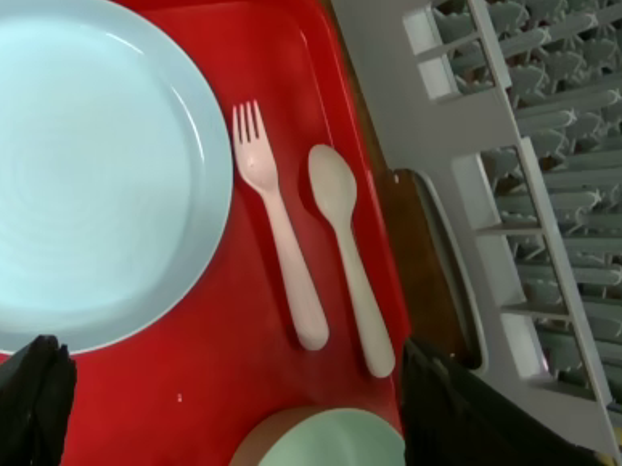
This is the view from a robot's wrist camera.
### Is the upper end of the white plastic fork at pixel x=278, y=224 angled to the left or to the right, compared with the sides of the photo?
To the left.

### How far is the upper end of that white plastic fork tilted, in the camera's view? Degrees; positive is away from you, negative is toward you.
-7

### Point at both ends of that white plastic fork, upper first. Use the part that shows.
x=239, y=105 and x=320, y=348

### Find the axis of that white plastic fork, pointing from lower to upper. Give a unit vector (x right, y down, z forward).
x=-0.31, y=-0.94, z=-0.15

